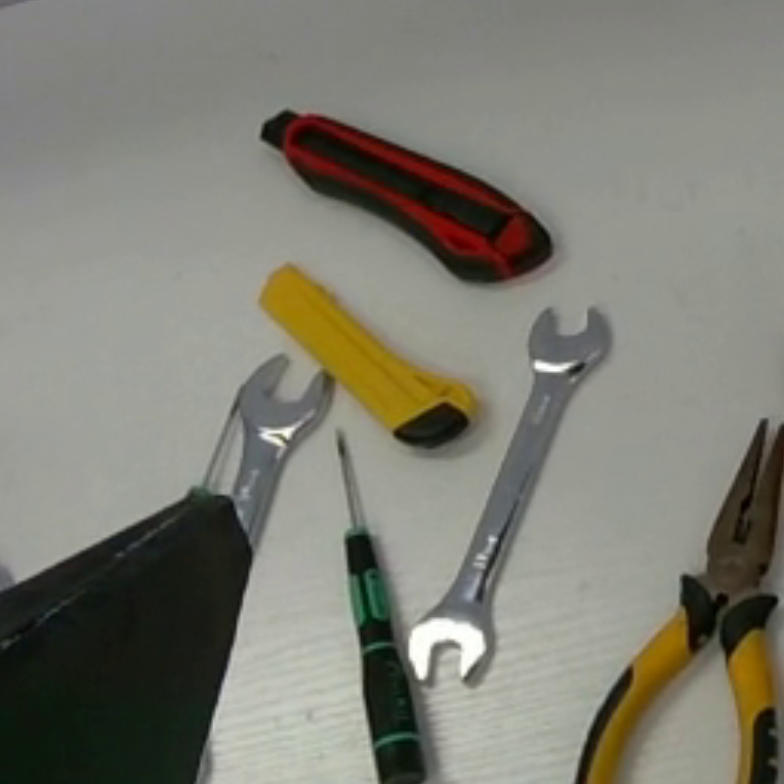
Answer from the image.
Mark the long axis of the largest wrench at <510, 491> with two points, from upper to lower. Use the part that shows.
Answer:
<583, 304> and <436, 686>
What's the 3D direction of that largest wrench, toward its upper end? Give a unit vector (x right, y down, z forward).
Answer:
(0.38, -0.87, 0.32)
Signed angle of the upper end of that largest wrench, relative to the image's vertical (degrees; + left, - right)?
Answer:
-21
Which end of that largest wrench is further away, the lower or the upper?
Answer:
the upper end
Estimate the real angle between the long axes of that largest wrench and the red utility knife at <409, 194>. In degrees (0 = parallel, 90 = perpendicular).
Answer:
73 degrees
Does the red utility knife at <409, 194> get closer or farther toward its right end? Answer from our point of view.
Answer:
closer
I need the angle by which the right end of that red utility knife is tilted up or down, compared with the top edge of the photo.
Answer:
27 degrees down
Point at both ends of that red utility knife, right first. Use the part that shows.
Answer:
<546, 264> and <265, 121>
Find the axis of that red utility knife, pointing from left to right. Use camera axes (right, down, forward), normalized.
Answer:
(0.72, 0.44, -0.54)
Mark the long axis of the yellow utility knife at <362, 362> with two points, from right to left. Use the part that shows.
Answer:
<454, 442> and <267, 279>
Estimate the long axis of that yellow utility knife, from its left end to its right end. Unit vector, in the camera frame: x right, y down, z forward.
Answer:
(0.58, 0.52, -0.62)
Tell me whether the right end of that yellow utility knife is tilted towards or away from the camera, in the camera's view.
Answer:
towards the camera
